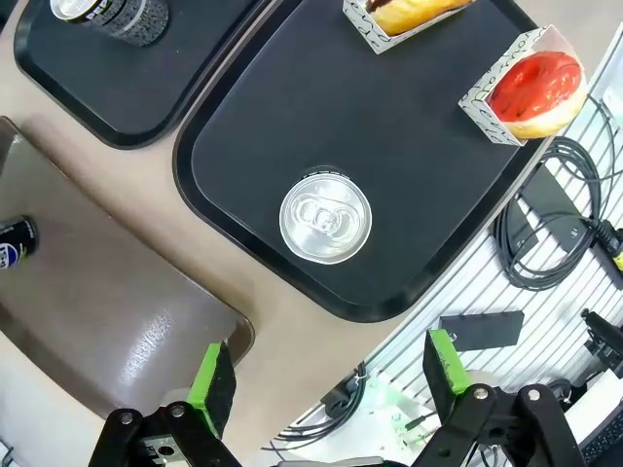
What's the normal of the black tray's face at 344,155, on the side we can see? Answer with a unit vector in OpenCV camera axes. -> (-0.02, 0.29, -0.96)
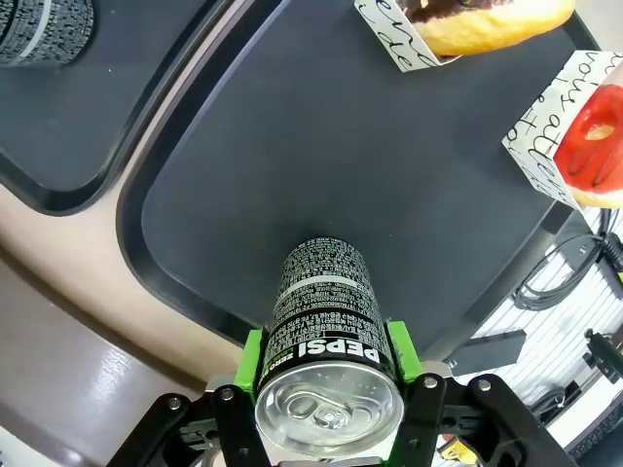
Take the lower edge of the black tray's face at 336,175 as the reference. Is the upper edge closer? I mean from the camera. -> Yes.
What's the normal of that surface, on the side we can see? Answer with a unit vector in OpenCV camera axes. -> (0.08, 0.37, -0.92)
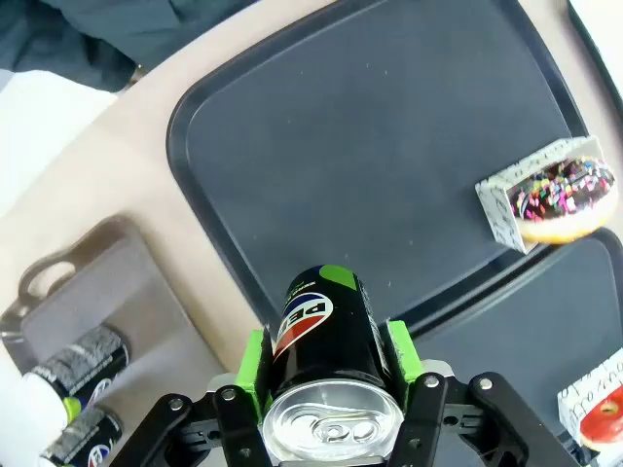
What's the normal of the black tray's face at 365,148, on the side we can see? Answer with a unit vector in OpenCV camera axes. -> (-0.06, 0.17, -0.98)
